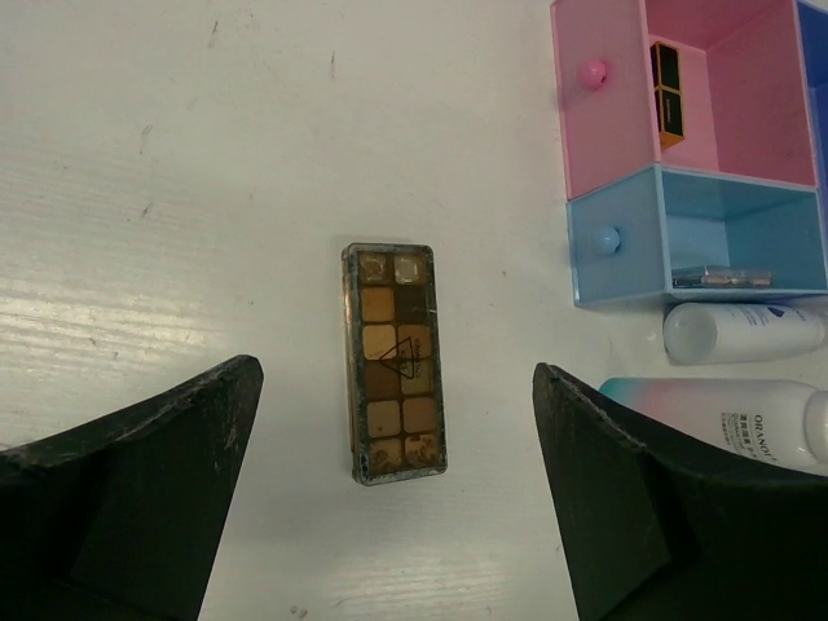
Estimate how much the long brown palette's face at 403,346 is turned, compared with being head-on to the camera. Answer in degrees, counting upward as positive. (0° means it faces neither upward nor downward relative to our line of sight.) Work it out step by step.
Normal (right, down, forward): [0.40, -0.11, -0.91]
Result: 3
